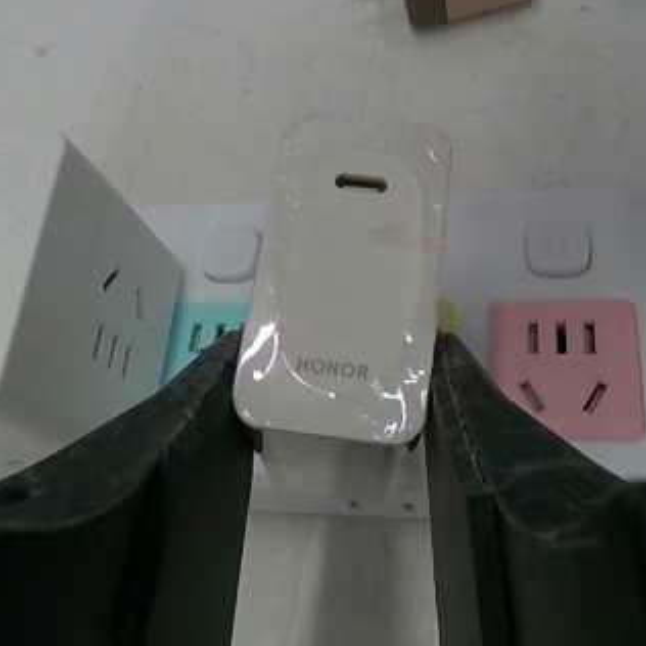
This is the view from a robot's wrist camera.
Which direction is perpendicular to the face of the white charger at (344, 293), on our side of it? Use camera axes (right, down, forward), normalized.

(-0.07, -0.36, -0.93)

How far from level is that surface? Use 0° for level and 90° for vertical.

10 degrees

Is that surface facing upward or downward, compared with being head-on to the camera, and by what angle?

23 degrees up

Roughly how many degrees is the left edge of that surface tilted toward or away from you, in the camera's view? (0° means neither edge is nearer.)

3 degrees away

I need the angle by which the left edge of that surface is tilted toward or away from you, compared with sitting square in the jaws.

1 degree away

